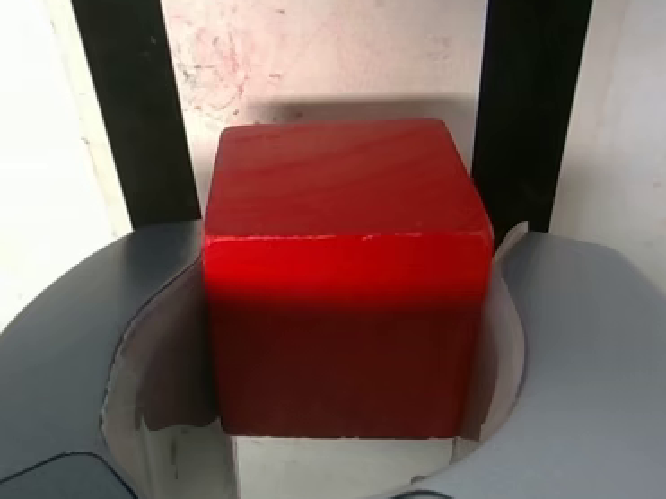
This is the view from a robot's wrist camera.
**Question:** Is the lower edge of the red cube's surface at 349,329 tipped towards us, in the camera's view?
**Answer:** Nope.

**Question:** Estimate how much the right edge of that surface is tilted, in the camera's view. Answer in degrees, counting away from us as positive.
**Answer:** 2

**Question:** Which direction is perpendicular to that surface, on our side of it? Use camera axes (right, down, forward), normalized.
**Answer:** [0.02, 0.42, -0.91]

